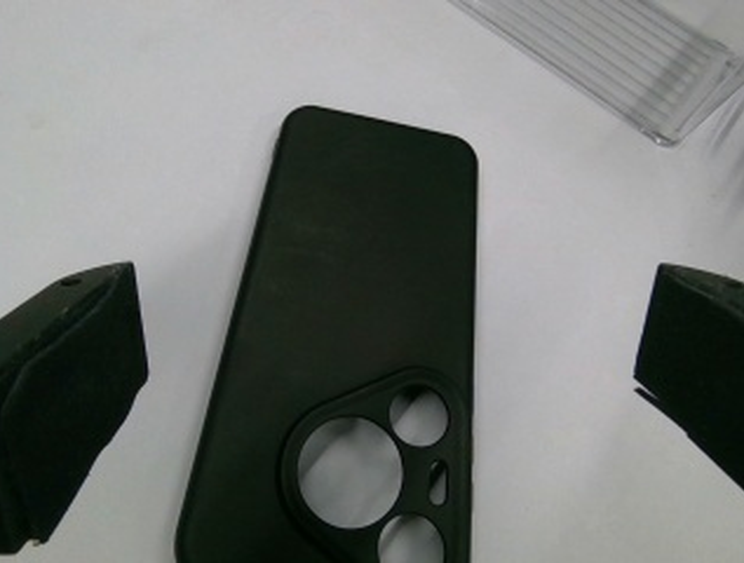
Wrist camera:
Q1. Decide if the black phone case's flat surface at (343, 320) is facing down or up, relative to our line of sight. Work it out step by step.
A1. Normal (right, down, forward): (0.17, -0.44, -0.88)
Result: up

